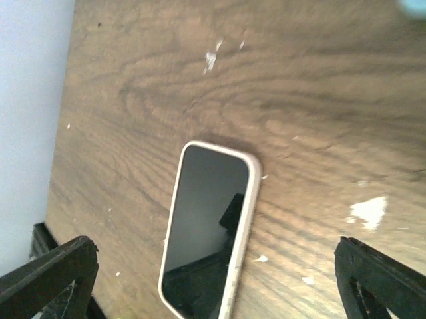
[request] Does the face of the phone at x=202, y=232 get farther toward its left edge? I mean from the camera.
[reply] Yep.
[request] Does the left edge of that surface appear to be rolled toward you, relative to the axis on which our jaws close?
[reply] Nope.
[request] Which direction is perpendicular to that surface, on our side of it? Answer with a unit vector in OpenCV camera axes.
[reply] (-0.66, -0.02, -0.75)
